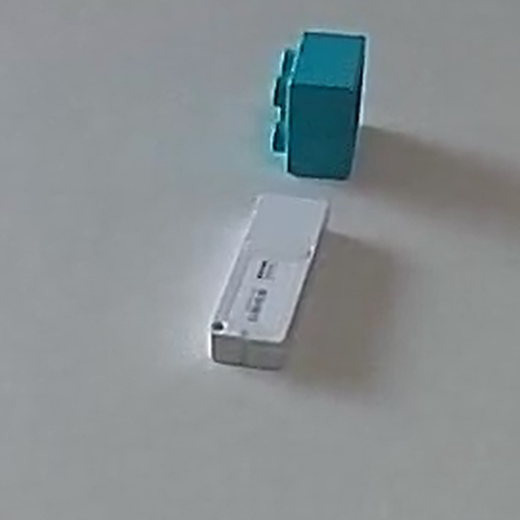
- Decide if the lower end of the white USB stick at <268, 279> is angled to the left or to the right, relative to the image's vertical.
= left
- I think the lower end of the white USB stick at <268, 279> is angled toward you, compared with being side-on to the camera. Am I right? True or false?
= true
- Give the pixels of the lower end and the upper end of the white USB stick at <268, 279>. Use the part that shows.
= <238, 368> and <299, 190>
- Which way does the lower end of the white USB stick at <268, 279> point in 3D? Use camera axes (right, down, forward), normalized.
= x=-0.22, y=0.64, z=-0.74
